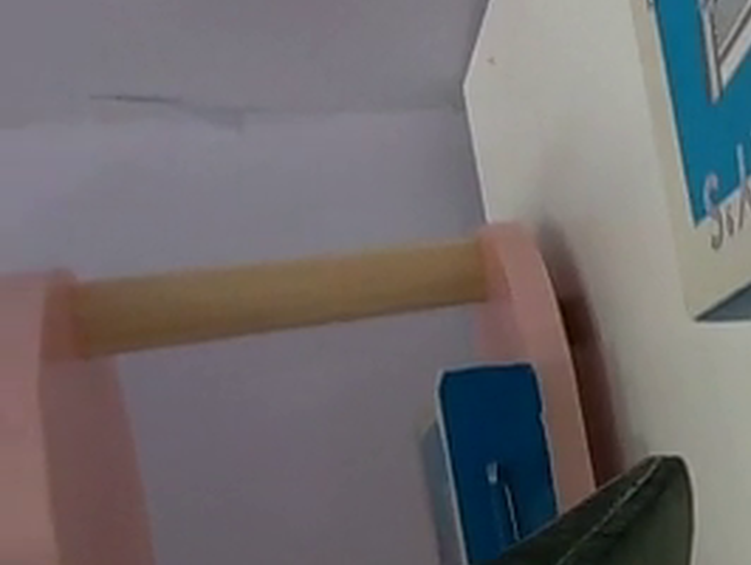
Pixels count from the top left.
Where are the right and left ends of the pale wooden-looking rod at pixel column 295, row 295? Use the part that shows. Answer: column 485, row 272 and column 75, row 322
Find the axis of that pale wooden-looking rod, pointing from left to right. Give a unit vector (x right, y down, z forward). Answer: x=0.98, y=-0.14, z=0.13
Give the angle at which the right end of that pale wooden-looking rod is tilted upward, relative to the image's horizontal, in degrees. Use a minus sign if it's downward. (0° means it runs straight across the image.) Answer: 7
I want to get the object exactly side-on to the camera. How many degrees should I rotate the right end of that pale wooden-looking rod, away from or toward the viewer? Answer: turn it toward the viewer by 4 degrees
